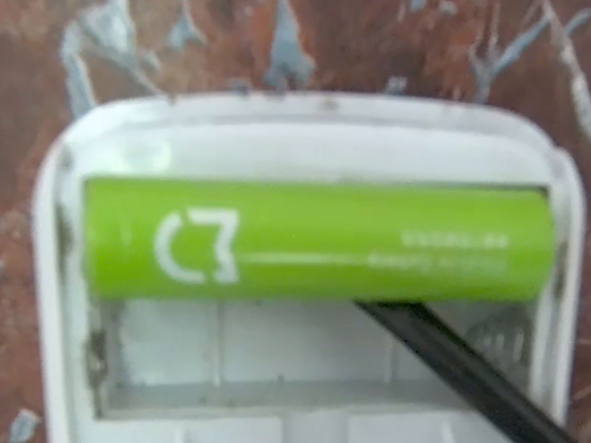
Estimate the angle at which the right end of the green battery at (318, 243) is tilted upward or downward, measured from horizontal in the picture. Down by 2 deg.
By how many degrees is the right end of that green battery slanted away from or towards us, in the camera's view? Away by 5 deg.
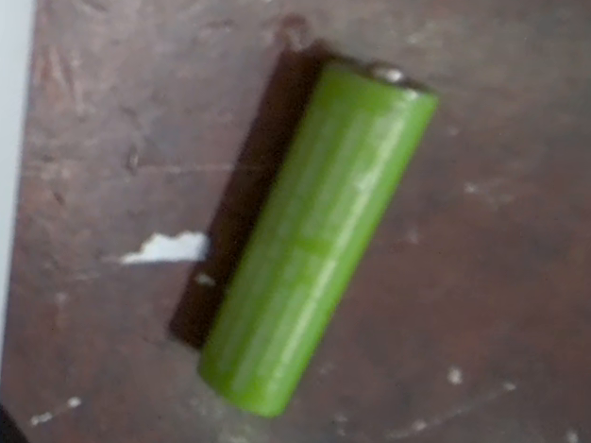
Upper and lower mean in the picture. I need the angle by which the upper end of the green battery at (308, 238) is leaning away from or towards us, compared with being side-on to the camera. Towards by 20 deg.
